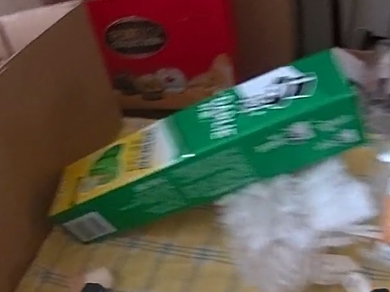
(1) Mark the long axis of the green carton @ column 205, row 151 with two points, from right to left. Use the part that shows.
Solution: column 361, row 86 and column 52, row 220
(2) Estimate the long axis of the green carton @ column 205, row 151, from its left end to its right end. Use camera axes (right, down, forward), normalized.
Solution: [0.87, -0.39, -0.31]
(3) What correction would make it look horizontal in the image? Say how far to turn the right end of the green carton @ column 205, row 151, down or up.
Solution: turn it down by 24°
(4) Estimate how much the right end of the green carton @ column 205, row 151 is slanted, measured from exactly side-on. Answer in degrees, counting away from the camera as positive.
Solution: -21
